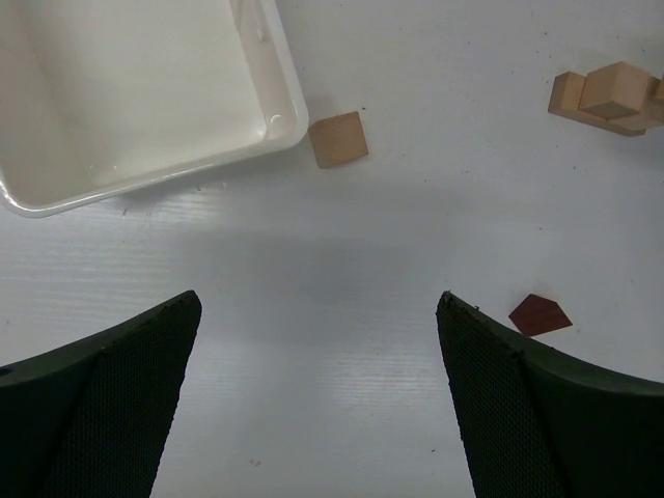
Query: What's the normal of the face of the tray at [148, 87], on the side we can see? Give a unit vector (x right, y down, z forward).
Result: (0.24, 0.13, -0.96)
